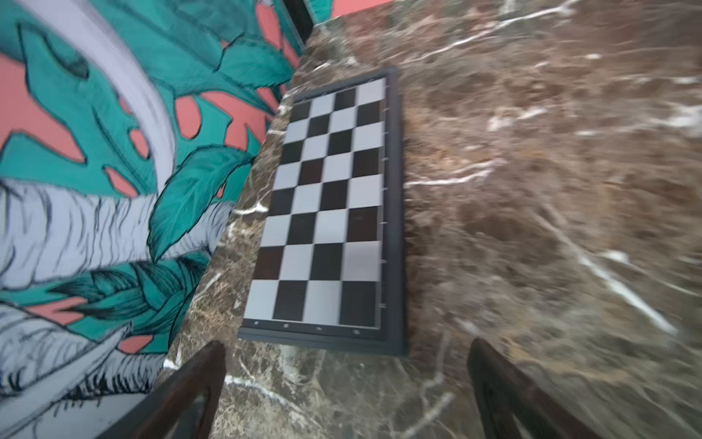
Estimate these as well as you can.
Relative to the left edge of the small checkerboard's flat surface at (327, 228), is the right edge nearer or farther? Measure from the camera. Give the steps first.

Normal (right, down, forward): (-0.34, -0.42, -0.84)
Result: Nearer.

